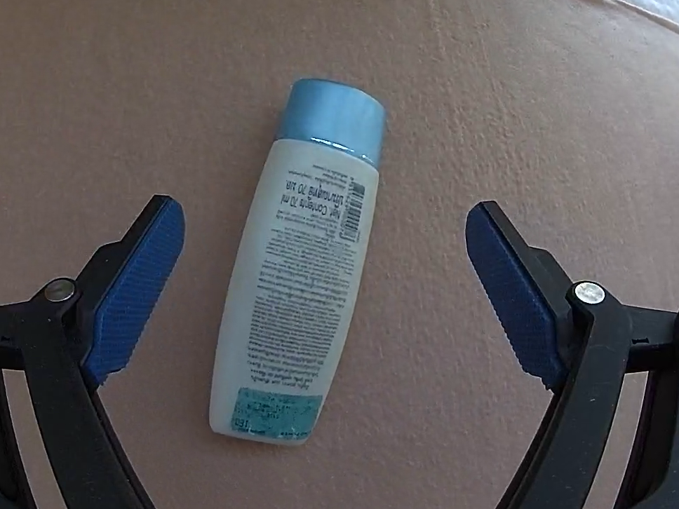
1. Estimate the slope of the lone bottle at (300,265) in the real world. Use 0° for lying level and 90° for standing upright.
4°.
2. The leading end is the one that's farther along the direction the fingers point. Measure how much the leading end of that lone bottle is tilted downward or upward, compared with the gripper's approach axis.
Up by 46°.
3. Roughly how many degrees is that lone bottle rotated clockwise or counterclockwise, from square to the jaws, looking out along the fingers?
CW by 17°.
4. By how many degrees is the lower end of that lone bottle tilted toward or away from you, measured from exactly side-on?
Toward by 4°.
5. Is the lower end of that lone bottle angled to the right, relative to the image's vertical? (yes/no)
No.
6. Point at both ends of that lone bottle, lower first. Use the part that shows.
(257,444) and (342,83)
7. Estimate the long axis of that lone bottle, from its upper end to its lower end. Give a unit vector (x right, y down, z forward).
(-0.20, 0.97, -0.10)
